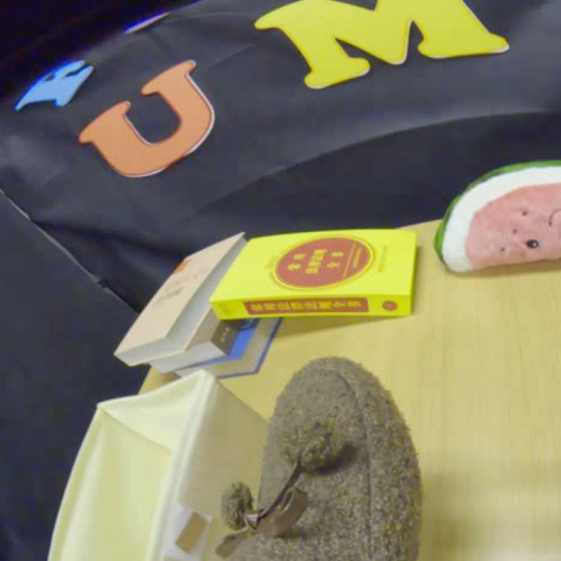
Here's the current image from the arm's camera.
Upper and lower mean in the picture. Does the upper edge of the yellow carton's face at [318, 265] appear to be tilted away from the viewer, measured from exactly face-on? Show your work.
Normal (right, down, forward): [-0.27, -0.76, -0.59]
Result: yes
